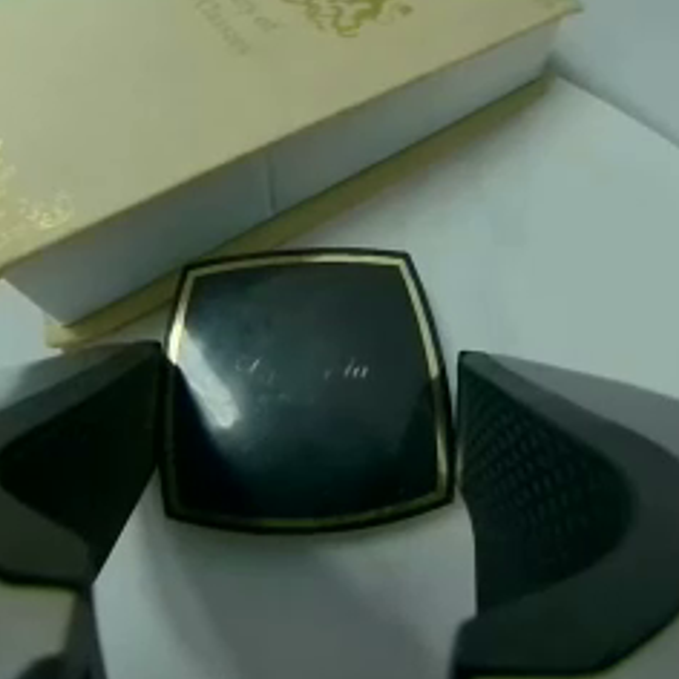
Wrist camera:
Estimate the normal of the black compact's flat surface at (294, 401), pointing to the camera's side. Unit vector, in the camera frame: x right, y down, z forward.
(0.04, -0.29, -0.96)

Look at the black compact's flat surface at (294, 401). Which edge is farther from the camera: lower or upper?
upper

